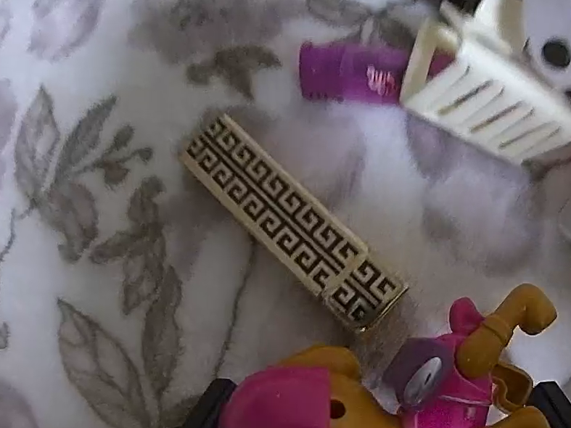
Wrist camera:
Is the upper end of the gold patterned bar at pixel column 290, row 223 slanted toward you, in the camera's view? No
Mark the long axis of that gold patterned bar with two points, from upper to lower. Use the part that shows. column 200, row 129 and column 383, row 315
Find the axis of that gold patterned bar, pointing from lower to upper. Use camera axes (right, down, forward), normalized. [-0.67, -0.68, 0.30]
